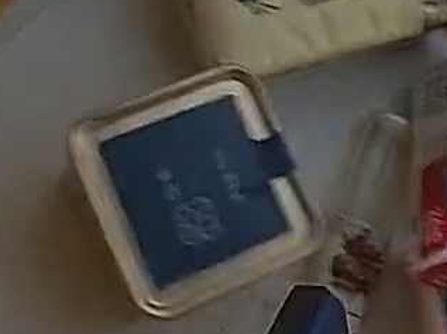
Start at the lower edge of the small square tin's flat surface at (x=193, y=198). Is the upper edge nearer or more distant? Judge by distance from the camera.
More distant.

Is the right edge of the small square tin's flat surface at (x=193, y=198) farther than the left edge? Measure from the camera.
Yes.

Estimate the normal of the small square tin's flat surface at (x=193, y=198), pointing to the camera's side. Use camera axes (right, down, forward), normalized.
(0.21, -0.19, -0.96)

